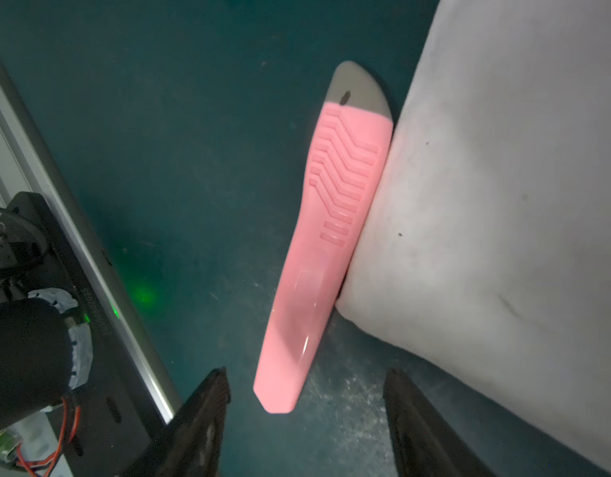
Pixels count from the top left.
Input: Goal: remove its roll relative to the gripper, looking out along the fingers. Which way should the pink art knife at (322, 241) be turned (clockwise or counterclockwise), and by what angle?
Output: Turn it counterclockwise by 17 degrees.
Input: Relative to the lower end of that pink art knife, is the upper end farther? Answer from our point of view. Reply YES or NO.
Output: NO
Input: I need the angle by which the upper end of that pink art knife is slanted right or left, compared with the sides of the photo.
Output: Right by 16 degrees.
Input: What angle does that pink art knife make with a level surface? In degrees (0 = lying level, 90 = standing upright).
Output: 2 degrees.
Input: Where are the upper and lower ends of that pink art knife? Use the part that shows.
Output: (373, 67) and (272, 413)
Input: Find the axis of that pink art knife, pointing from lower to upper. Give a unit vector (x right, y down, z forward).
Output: [0.29, -0.95, -0.14]
